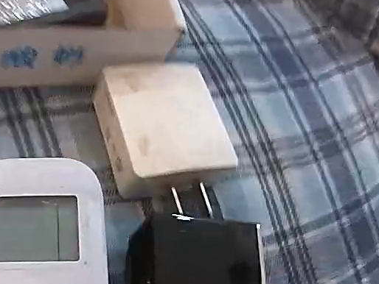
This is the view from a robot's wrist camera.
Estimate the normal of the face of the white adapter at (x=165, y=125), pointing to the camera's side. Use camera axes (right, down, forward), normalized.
x=0.43, y=-0.47, z=-0.77
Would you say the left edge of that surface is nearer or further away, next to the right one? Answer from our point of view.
Nearer
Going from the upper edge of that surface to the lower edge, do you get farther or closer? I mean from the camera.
Closer
